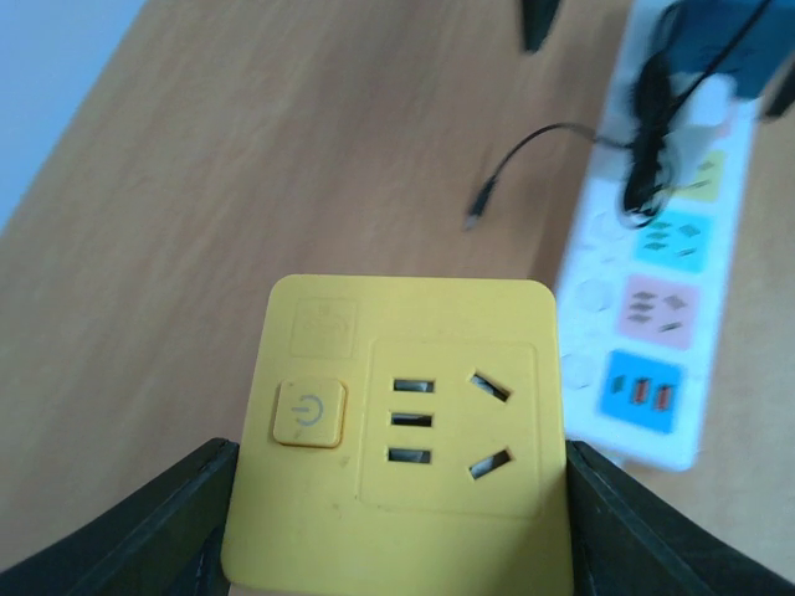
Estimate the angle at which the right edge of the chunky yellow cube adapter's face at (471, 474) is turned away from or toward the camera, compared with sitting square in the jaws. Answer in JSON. {"direction": "toward", "degrees": 3}
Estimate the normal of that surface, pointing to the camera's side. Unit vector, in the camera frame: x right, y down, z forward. x=-0.06, y=-0.40, z=-0.91
